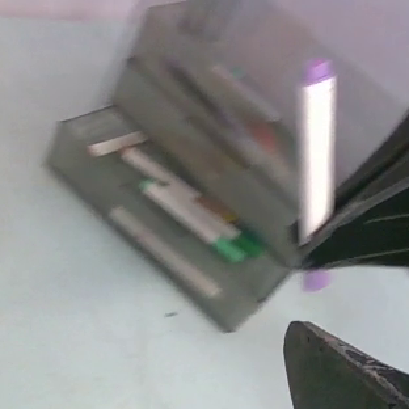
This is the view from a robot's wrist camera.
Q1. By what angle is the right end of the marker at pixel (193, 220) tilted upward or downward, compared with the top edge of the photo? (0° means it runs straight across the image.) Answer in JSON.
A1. {"direction": "down", "degrees": 39}

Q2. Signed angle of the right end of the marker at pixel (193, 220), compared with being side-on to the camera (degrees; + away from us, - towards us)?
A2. -6

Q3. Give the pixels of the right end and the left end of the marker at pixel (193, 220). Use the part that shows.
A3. (242, 261) and (143, 180)

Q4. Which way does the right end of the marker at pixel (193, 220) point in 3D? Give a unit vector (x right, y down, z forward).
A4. (0.77, 0.63, -0.11)

